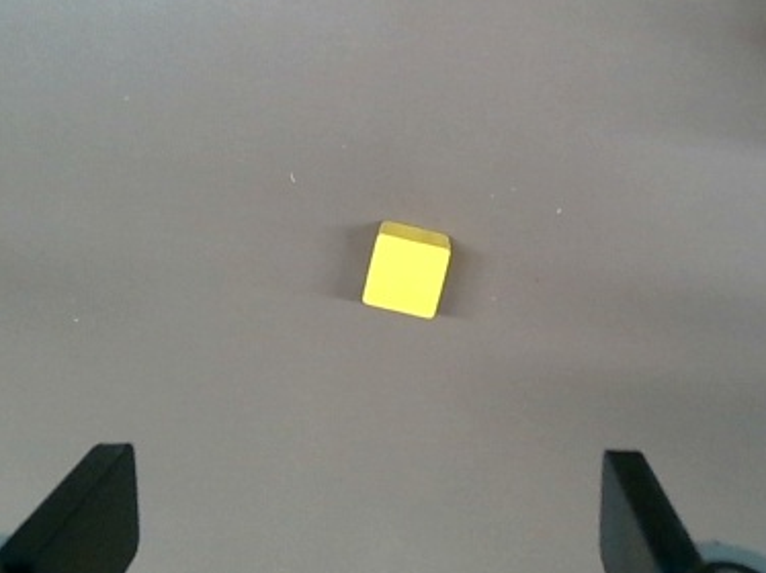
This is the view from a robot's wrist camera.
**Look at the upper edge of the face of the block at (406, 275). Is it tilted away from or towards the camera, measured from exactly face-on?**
towards the camera

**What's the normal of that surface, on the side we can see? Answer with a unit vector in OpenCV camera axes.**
(-0.04, 0.27, -0.96)

